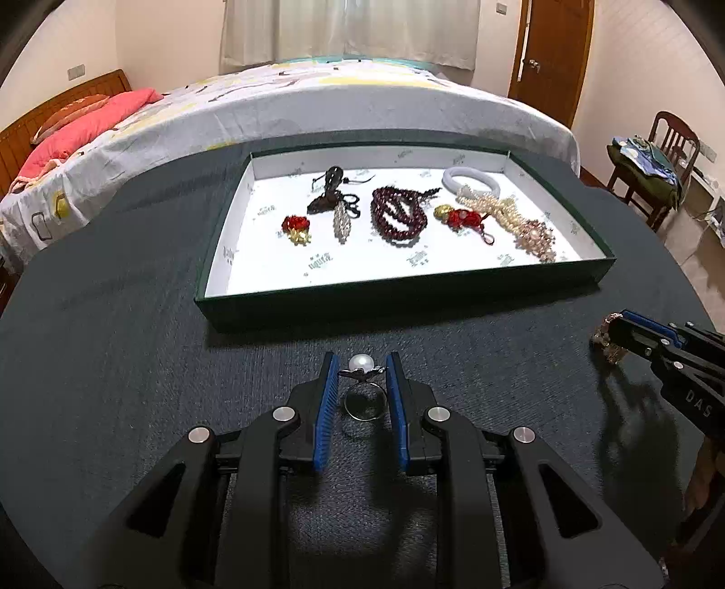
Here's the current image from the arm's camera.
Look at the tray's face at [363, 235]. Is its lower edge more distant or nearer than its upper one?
nearer
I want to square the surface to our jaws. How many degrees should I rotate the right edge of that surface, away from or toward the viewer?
turn it toward the viewer by 1°
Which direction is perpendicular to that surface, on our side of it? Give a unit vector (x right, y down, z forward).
x=0.03, y=-0.63, z=-0.78
